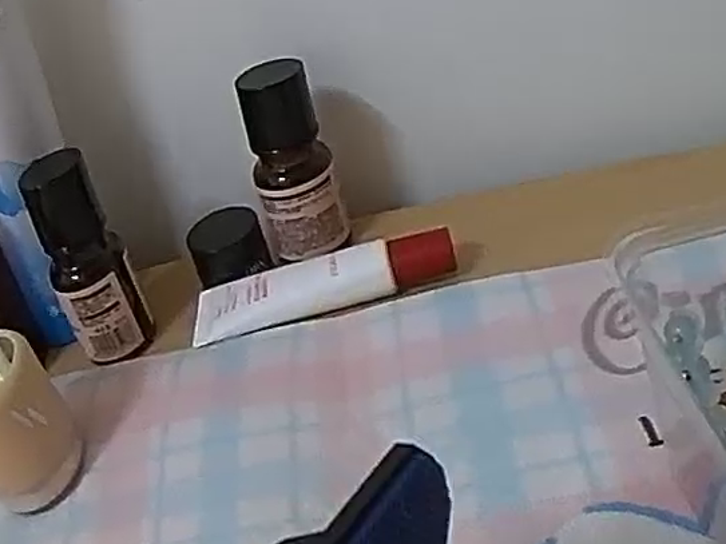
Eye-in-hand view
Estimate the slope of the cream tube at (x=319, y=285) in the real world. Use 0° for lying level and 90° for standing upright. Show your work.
Ends: left (x=187, y=323); right (x=453, y=249)
Axis, right to left (right, down, forward): [-0.95, 0.25, 0.17]
Up: [-0.24, -0.80, -0.55]
Result: 4 degrees
